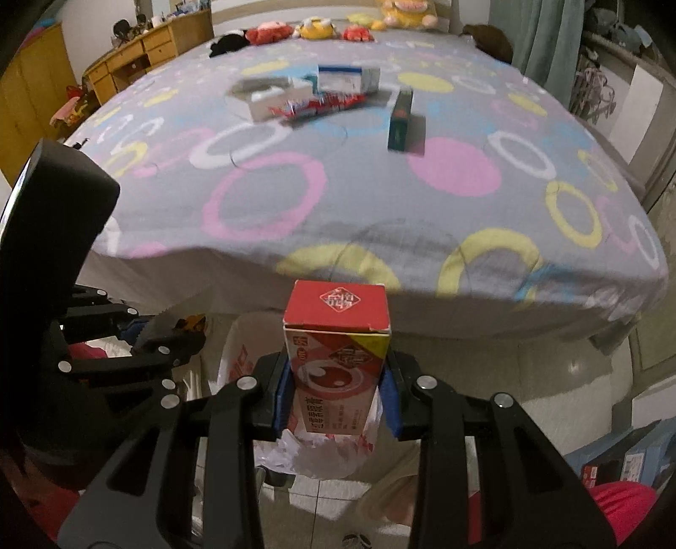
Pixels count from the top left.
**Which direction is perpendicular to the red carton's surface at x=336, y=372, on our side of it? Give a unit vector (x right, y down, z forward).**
[-0.07, 0.54, -0.84]

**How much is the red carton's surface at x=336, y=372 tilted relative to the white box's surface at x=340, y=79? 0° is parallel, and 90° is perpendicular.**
25°.

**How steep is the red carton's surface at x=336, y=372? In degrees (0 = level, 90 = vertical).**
63°.

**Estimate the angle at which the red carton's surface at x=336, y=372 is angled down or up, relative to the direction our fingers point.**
Down by 17°.

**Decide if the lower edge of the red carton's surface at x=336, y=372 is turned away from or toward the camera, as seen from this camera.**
Away from the camera.

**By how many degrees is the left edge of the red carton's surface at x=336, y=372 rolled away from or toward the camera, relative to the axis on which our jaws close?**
Away from the camera by 4°.

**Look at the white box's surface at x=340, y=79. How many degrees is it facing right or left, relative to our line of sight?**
Left by 24°.

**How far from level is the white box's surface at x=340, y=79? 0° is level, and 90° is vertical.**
79°.

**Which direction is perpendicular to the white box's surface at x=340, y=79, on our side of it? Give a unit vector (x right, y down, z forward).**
[-0.41, 0.67, -0.62]

